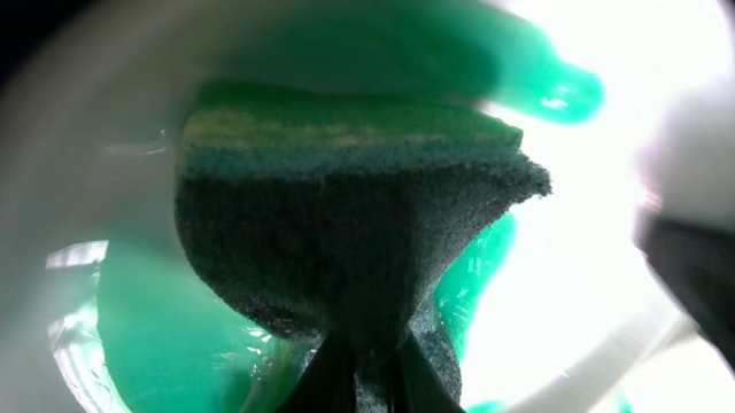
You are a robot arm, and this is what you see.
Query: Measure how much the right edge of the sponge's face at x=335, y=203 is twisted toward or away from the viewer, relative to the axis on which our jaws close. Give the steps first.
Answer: Normal (right, down, forward): x=0.18, y=0.06, z=-0.98
Line between the fingertips: x=1.00, y=0.01, z=0.00
Result: 11 deg away
